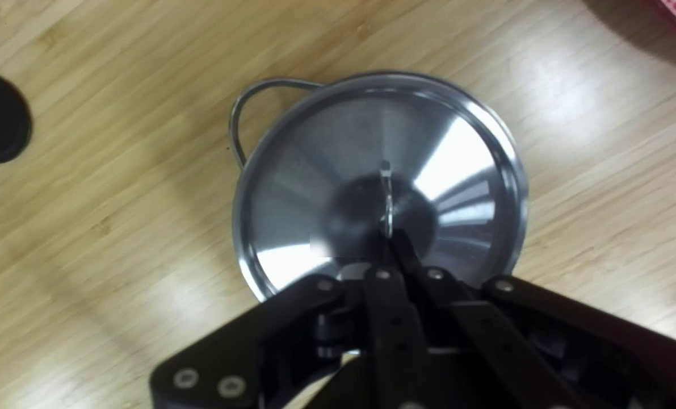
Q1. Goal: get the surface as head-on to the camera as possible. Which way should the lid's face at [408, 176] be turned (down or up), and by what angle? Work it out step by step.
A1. Normal (right, down, forward): [0.01, 0.18, -0.98]
Result: Turn it up by 7°.

